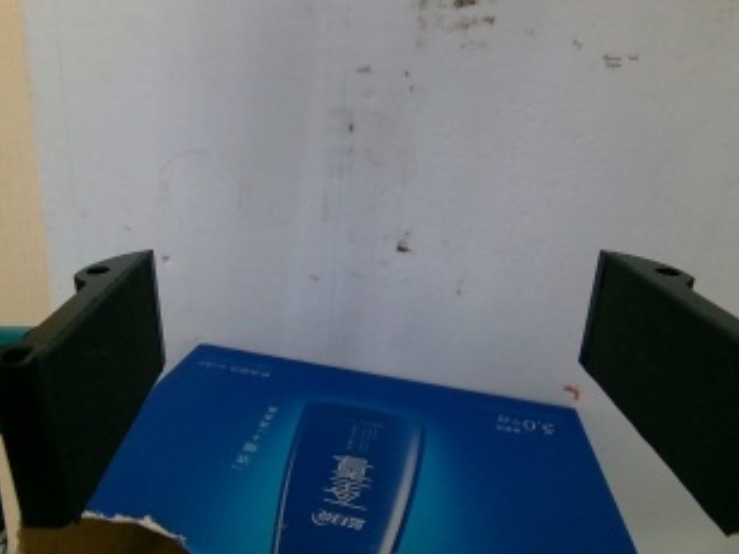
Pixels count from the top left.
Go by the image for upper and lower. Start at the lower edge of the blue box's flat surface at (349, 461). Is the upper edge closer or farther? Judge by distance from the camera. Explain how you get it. Normal (right, down, forward): (0.11, -0.94, -0.31)
Result: farther
